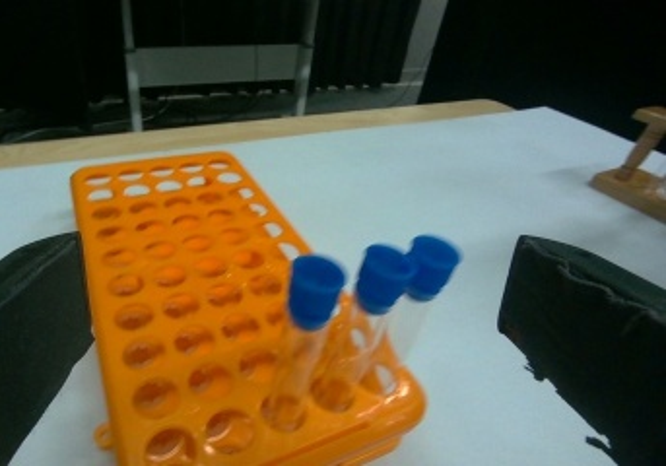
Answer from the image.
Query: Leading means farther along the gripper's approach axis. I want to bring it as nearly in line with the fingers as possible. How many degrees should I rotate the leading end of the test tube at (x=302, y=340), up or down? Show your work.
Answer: Ends: lower (x=279, y=430); upper (x=324, y=257)
Axis, upper to lower (right, down, forward): (-0.19, 0.75, 0.63)
Fingers: (-0.17, -0.30, 0.94)
Result: Turn it 67° up.
